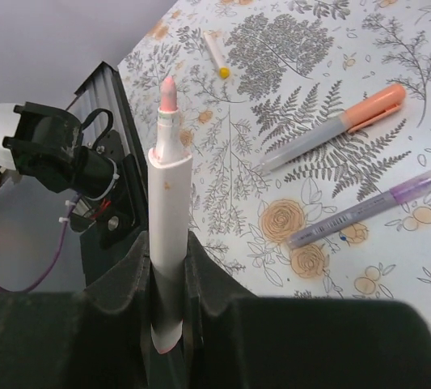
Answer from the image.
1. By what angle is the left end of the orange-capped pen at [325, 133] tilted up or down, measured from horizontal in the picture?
27 deg down
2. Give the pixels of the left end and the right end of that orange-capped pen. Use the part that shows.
[260, 166] and [405, 91]
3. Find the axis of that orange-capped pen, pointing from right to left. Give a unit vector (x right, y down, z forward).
(-0.82, 0.41, 0.40)
